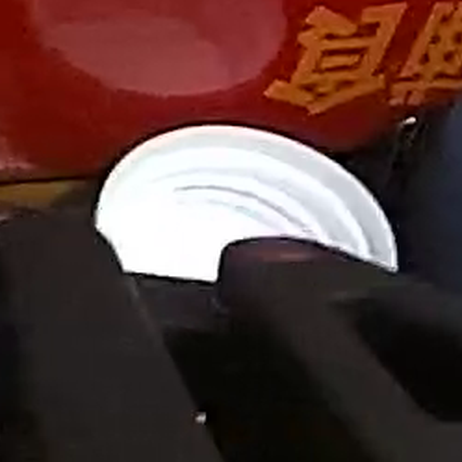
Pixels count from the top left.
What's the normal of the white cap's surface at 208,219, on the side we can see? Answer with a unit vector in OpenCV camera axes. (0.29, -0.61, -0.74)
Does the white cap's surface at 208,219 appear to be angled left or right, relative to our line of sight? right
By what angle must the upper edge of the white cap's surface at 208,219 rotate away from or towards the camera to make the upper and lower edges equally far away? turn it towards the camera by 40°
